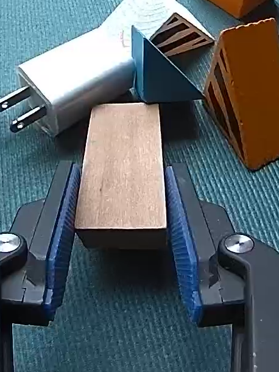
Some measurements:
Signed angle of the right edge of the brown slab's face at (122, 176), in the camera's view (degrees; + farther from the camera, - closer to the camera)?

-2

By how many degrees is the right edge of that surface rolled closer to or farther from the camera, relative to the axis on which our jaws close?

Closer to the camera by 3 degrees.

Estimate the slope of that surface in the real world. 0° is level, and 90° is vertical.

10 degrees.

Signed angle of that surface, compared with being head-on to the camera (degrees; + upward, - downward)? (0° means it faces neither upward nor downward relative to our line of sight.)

35

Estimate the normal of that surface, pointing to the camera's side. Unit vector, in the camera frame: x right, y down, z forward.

x=0.00, y=-0.56, z=-0.83

